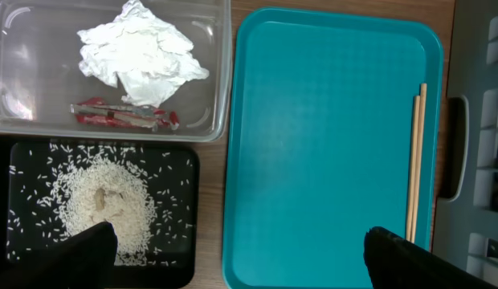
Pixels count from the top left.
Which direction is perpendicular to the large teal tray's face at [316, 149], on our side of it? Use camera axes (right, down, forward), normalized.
(0.11, 0.01, -0.99)
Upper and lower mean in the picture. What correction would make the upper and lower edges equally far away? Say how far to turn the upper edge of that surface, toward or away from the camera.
turn it 2 deg away from the camera
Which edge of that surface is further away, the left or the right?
the right edge
